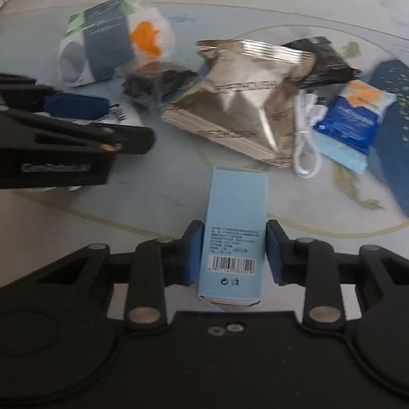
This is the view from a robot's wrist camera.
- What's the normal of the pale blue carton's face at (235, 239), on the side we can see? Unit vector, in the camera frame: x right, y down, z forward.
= [-0.04, -0.41, -0.91]
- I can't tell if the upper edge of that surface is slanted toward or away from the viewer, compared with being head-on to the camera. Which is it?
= away from the viewer
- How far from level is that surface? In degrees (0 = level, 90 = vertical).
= 2 deg
